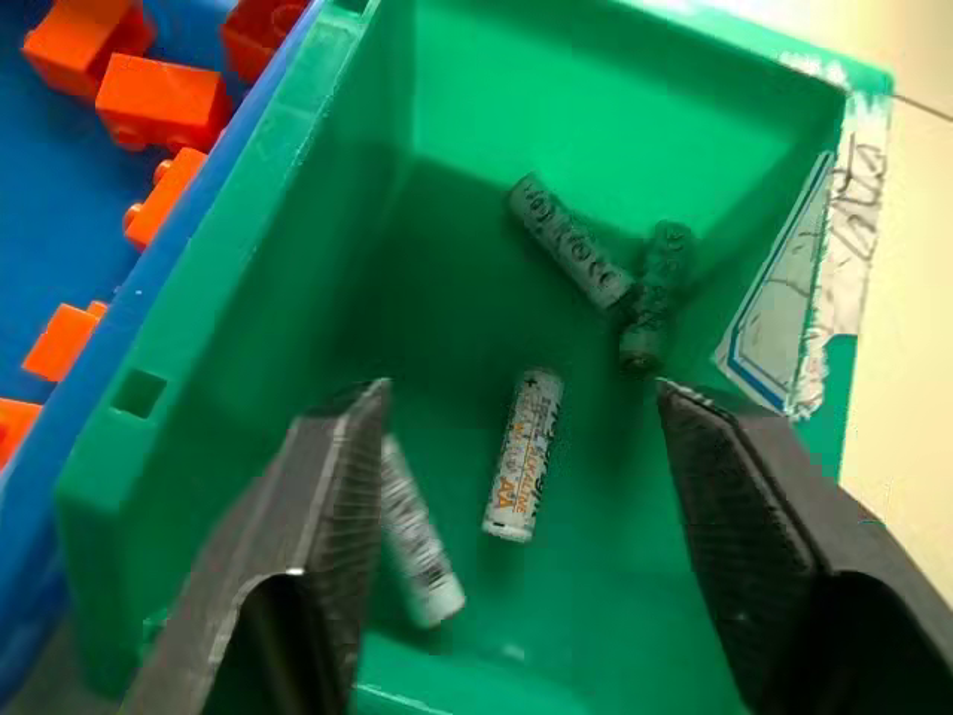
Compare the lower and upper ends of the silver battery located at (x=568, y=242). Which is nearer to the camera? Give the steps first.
Ends: lower (x=619, y=300); upper (x=517, y=183)
Axis, upper to lower (right, down, forward): [0.62, 0.77, -0.14]
Result: Lower

